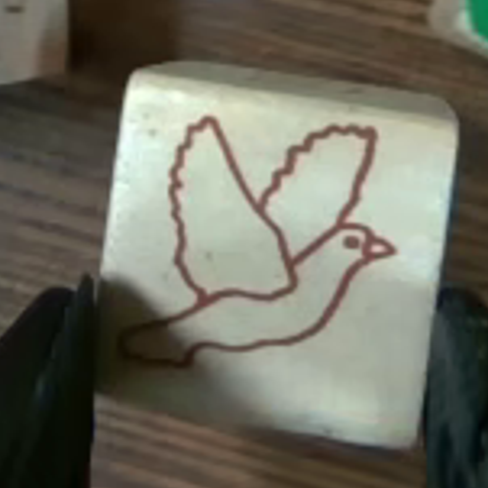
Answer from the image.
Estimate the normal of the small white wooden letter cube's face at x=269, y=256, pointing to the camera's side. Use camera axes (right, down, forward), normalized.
[-0.12, 0.23, -0.97]

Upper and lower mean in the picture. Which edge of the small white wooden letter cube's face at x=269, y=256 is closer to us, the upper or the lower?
Upper.

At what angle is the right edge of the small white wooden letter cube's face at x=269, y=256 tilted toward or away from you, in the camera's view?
6° toward.

